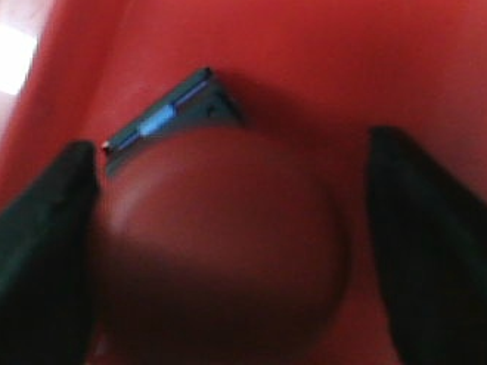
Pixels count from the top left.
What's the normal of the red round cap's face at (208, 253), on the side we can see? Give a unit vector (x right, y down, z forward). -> (0.12, 0.16, -0.98)
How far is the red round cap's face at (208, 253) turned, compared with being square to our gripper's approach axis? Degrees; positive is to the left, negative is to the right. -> -7
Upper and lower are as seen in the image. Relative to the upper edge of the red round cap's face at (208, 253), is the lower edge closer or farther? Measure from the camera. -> farther
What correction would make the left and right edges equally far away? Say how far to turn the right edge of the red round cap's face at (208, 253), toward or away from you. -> turn it 5 degrees toward me
